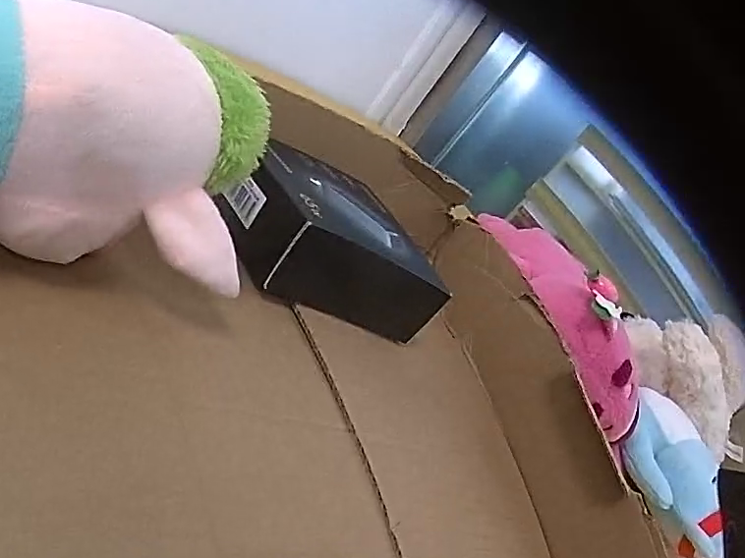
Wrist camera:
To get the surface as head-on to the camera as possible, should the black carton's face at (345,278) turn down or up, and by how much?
Turn it 43 deg up
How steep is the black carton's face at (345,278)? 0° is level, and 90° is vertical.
87 deg
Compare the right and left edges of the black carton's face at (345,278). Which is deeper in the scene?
Right
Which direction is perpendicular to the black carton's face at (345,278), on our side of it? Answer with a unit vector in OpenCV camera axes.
(0.39, 0.64, -0.66)
